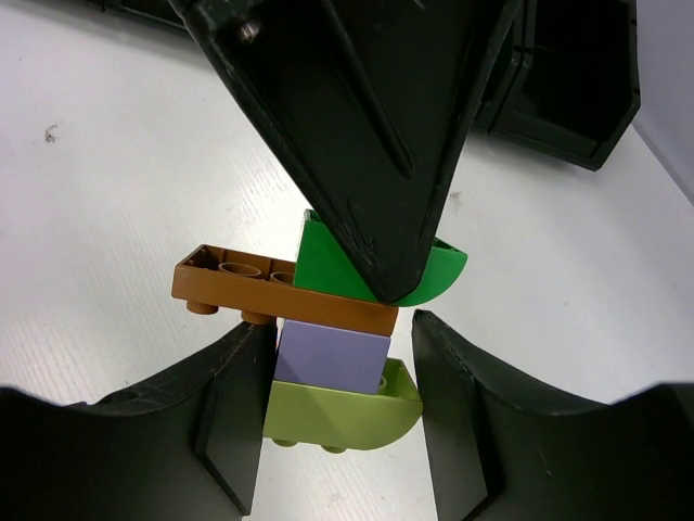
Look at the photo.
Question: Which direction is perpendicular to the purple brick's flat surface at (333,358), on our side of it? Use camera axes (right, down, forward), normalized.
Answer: (0.11, 0.19, -0.98)

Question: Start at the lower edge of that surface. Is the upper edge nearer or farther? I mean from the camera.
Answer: nearer

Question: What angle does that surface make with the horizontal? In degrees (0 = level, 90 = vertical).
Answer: 30 degrees

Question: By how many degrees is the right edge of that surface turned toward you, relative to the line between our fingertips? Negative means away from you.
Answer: -7

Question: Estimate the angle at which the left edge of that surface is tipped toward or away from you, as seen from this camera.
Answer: toward by 5 degrees

